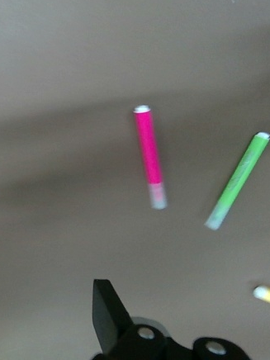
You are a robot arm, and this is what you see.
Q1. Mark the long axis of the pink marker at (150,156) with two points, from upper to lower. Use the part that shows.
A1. (140,105) and (160,208)

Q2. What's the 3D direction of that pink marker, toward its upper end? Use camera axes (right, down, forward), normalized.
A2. (-0.17, -0.88, -0.45)

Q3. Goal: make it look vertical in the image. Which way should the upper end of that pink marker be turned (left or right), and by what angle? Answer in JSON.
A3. {"turn": "right", "degrees": 11}

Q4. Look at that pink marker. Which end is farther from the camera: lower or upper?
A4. The lower end.

